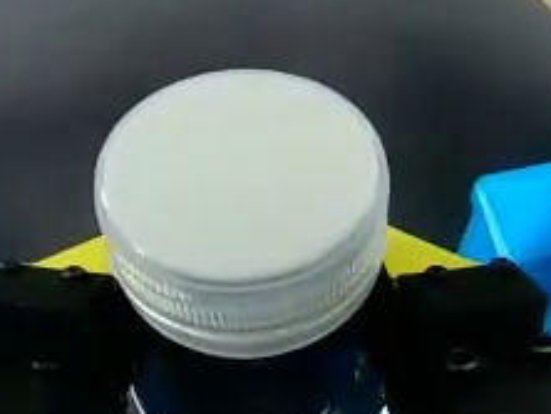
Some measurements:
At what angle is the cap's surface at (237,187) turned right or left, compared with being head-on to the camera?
left by 5 degrees
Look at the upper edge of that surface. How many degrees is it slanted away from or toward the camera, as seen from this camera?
away from the camera by 34 degrees
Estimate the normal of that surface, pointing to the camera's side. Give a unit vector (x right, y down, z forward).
(-0.01, -0.52, -0.85)
